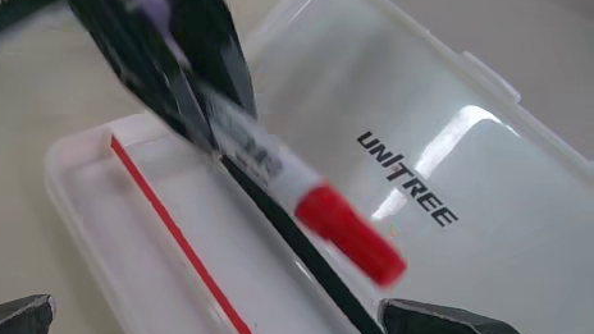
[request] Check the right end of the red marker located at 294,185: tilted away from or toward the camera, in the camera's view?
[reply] Toward.
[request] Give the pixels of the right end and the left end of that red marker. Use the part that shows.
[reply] 396,280 and 195,93
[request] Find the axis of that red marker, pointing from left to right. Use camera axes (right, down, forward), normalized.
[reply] [0.65, 0.60, -0.47]
